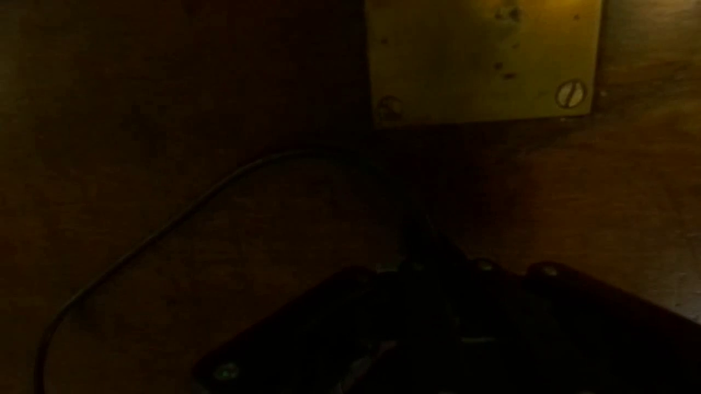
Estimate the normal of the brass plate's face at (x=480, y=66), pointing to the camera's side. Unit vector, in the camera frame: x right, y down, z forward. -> [-0.12, 0.37, -0.92]
